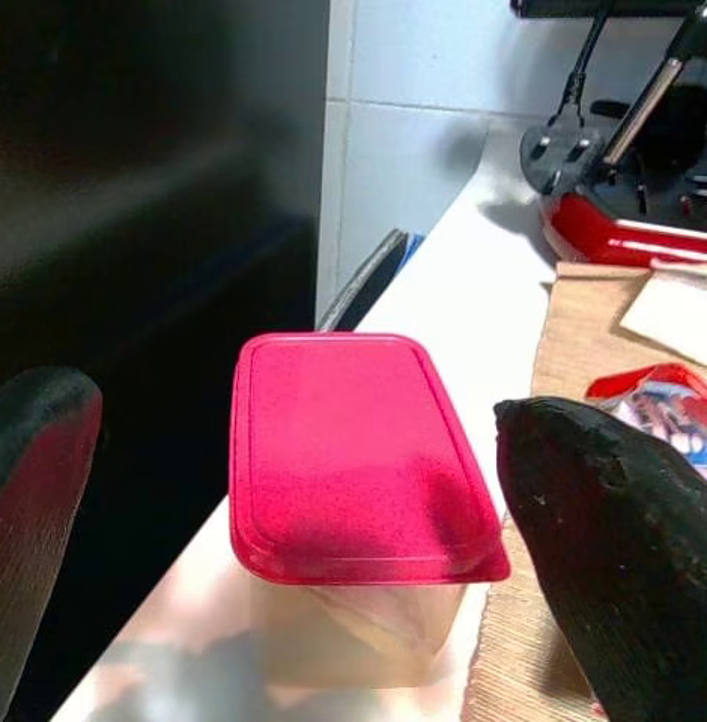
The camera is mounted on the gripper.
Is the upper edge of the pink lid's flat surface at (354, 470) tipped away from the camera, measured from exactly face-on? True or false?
True.
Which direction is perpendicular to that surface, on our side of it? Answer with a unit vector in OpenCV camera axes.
(0.07, -0.81, -0.58)
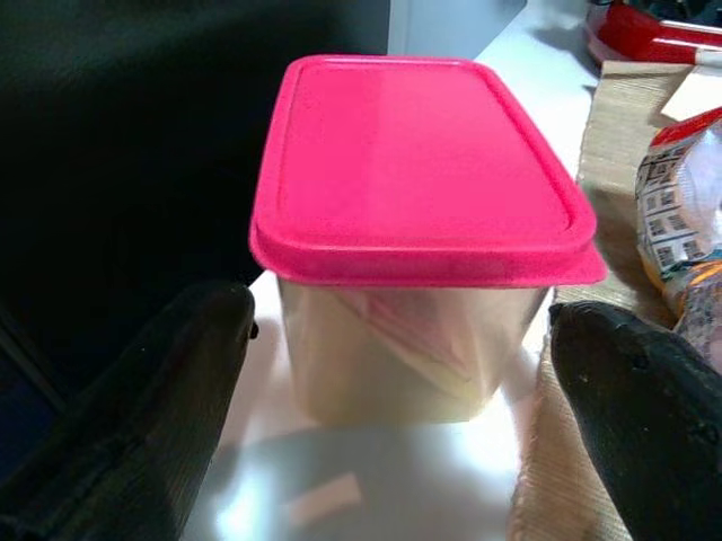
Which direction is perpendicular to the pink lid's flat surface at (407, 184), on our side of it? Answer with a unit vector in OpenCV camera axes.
(0.03, -0.73, -0.68)
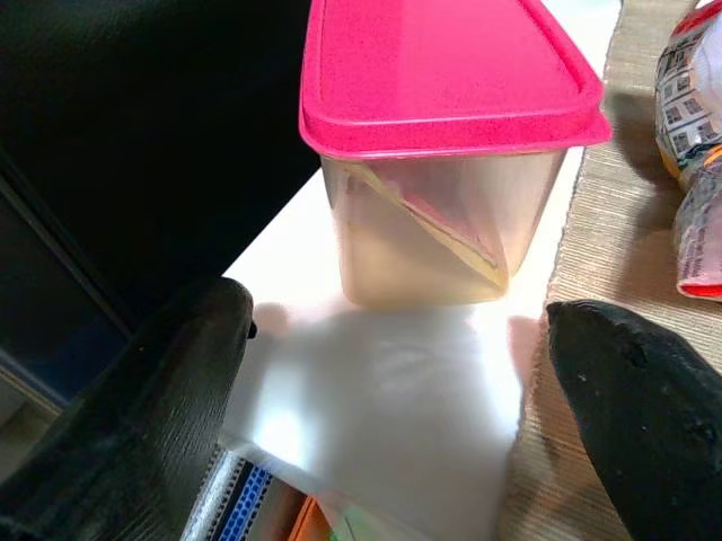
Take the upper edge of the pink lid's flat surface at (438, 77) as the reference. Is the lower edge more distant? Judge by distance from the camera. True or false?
False.
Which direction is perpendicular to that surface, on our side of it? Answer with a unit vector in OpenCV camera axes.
(-0.04, -0.62, -0.78)
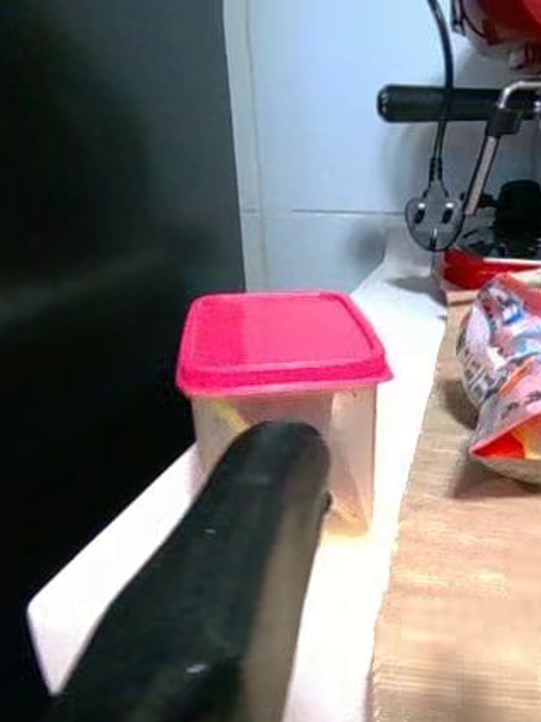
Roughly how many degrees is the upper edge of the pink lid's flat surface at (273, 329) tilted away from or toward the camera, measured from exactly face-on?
Away by 73°.
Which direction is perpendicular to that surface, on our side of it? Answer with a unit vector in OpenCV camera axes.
(-0.06, -0.94, -0.33)
